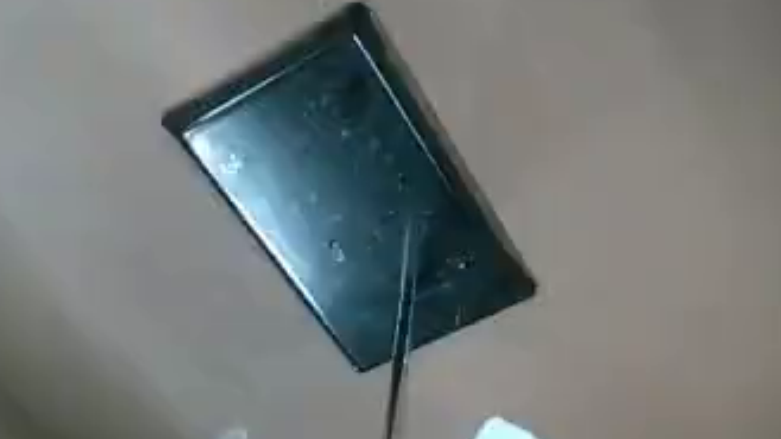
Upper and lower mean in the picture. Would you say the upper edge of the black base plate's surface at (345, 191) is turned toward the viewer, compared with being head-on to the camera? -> Yes
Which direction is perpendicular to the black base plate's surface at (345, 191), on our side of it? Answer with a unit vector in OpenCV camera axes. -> [-0.06, 0.46, -0.88]
